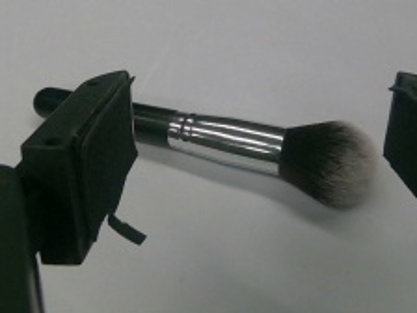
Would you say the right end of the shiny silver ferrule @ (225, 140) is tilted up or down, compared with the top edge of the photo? down
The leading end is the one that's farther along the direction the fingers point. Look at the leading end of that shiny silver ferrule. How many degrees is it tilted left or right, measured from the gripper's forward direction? left by 69°
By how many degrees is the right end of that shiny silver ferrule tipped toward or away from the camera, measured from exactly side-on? toward the camera by 18°
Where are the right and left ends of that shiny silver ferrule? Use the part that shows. (281, 154) and (168, 127)
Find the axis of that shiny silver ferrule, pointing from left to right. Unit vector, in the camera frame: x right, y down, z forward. (0.91, 0.24, -0.33)
